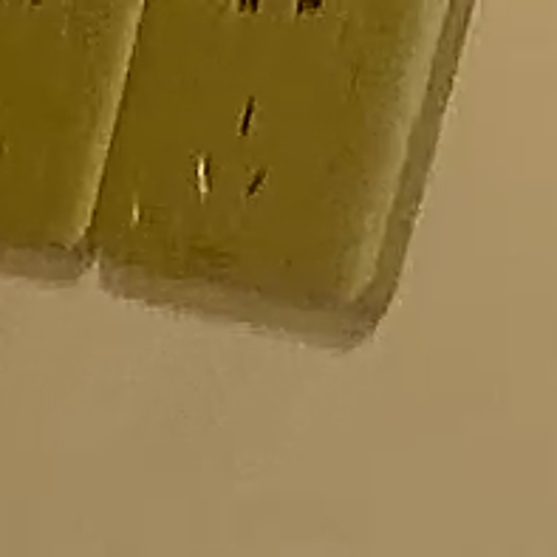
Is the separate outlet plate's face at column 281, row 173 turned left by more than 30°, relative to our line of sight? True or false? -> True
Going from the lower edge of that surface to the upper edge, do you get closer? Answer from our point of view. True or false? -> False
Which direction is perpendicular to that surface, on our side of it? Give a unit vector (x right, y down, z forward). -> [-0.69, -0.20, -0.70]
